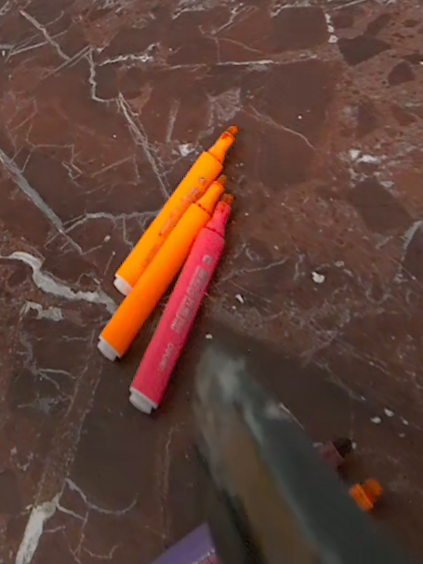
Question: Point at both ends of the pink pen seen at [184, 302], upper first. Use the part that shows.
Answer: [228, 202] and [138, 409]

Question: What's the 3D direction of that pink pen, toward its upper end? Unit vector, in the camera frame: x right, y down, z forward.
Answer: [0.43, -0.86, 0.28]

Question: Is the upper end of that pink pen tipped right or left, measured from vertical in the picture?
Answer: right

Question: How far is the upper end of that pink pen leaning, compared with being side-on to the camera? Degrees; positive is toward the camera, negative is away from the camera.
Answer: -14

